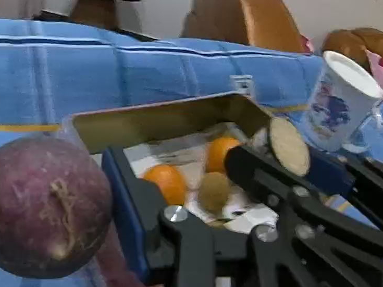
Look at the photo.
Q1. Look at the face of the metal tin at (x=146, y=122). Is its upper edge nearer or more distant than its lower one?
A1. Nearer.

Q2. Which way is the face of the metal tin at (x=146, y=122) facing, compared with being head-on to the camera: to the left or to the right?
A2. Right.

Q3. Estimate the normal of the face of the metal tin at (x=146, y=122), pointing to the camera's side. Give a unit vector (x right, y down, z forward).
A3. [0.60, 0.67, -0.44]

